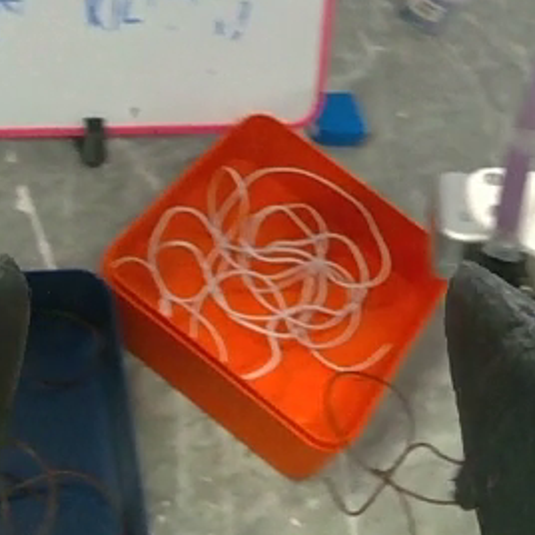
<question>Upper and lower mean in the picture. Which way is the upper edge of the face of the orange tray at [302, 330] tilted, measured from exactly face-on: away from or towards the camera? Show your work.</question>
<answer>Normal (right, down, forward): (0.32, -0.42, -0.85)
Result: away</answer>
